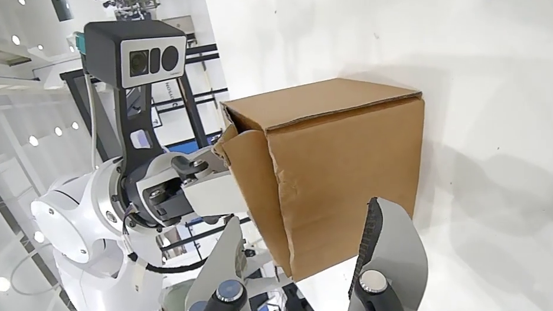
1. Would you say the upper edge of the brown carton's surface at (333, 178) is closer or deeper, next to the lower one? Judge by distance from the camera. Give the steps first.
Normal (right, down, forward): (0.28, 0.32, -0.90)
Result: closer
